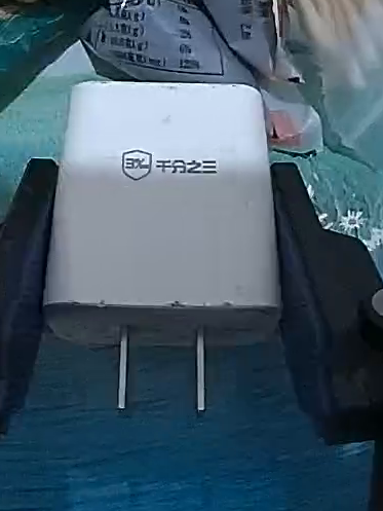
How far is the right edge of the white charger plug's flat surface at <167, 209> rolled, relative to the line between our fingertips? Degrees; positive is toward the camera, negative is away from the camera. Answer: 0
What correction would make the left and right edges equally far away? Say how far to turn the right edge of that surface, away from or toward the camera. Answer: turn it 1 degree toward the camera
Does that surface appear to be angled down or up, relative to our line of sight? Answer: up
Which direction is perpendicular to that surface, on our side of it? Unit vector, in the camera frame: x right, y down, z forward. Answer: x=0.06, y=-0.31, z=-0.95
